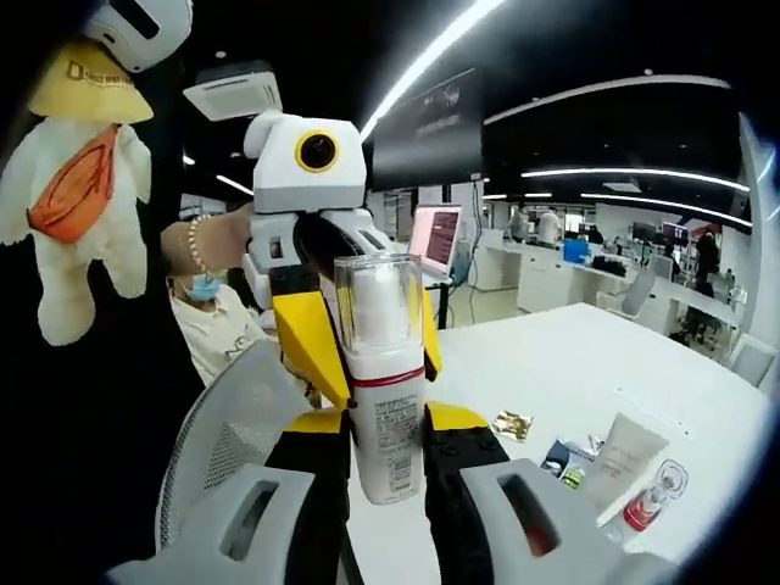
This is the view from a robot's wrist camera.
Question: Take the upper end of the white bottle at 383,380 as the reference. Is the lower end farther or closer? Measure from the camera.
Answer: Farther

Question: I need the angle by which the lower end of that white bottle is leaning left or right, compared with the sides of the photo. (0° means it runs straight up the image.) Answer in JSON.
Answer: {"direction": "right", "degrees": 4}

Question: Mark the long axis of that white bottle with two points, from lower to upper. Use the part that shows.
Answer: 392,503 and 376,255

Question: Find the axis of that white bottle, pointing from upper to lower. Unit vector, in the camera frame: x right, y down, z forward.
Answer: [0.05, 1.00, 0.07]

